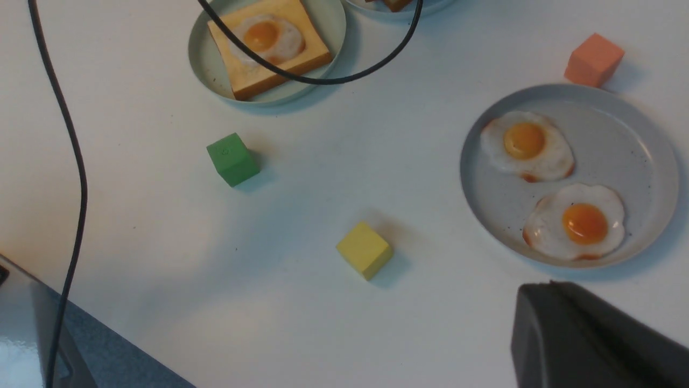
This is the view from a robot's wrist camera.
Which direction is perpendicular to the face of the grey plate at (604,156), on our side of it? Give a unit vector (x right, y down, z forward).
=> (-0.11, -0.42, -0.90)
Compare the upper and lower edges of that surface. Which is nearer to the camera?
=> Lower
